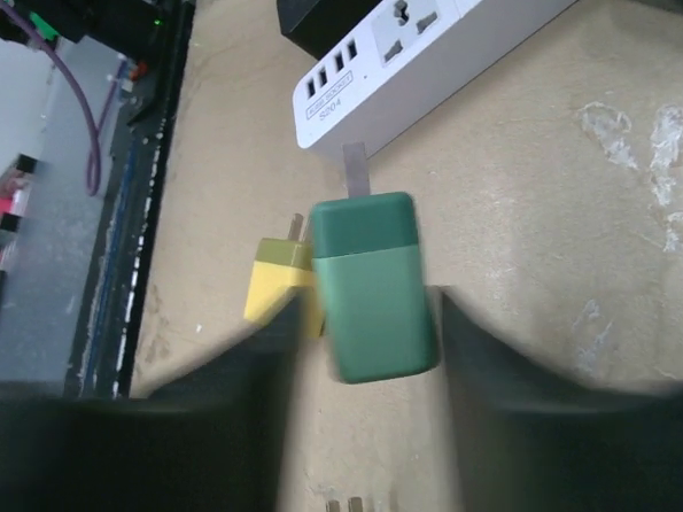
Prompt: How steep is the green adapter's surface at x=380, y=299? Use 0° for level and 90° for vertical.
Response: 48 degrees

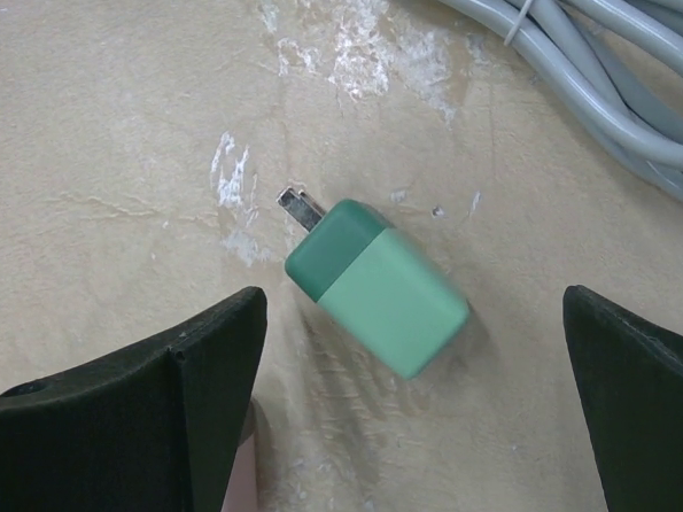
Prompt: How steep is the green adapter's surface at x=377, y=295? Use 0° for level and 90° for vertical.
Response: 1 degree

